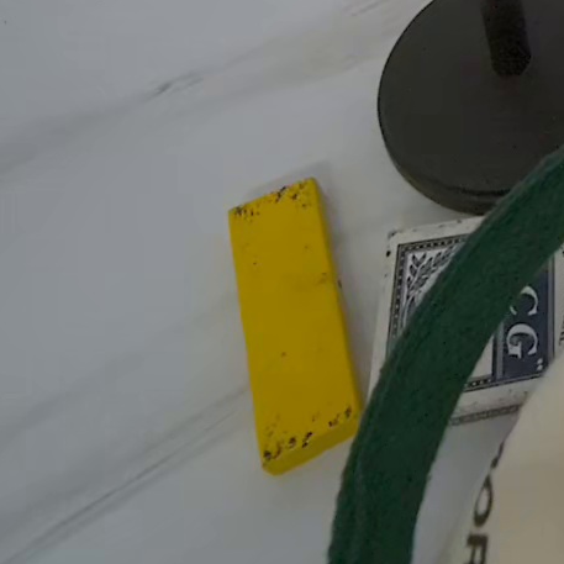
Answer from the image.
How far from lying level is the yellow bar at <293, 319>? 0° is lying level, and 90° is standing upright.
0 degrees
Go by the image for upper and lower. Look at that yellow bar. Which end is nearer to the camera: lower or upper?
the lower end
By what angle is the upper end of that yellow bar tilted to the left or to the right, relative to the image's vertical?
to the left by 7 degrees
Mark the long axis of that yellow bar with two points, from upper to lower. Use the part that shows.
<277, 187> and <311, 461>
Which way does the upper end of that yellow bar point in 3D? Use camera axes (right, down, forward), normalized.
x=-0.20, y=-0.89, z=0.41
